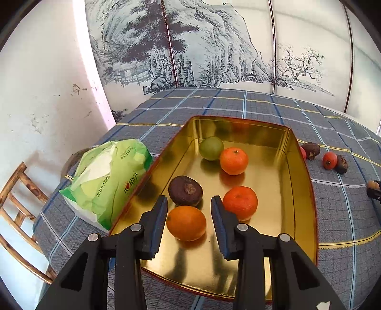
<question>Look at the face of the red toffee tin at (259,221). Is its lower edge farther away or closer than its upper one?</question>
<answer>Closer.</answer>
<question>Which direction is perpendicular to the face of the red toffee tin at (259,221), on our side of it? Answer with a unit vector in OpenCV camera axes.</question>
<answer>[-0.11, -0.76, -0.64]</answer>
